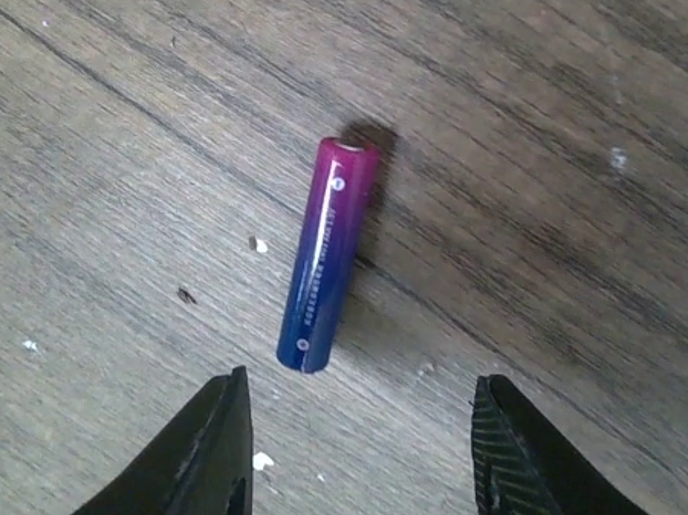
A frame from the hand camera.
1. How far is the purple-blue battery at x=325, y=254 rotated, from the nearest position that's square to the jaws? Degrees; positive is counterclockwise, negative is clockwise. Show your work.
Ends: upper x=350, y=141; lower x=299, y=371
Axis, lower to upper (right, down, forward): [0.21, -0.90, -0.37]
Fingers: [0.06, -0.51, 0.86]
Result: -13
